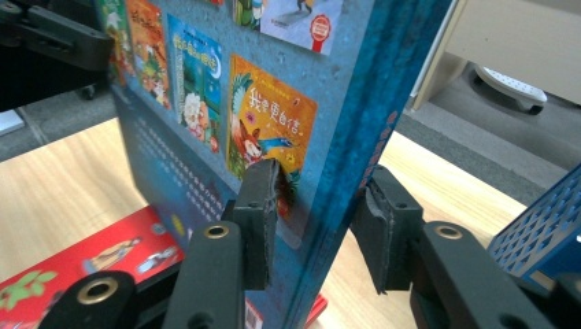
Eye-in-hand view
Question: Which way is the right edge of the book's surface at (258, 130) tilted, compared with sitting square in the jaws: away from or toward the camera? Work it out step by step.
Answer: Normal (right, down, forward): (-0.72, 0.31, -0.63)
Line between the fingertips: (1.00, 0.01, 0.01)
Result: toward the camera

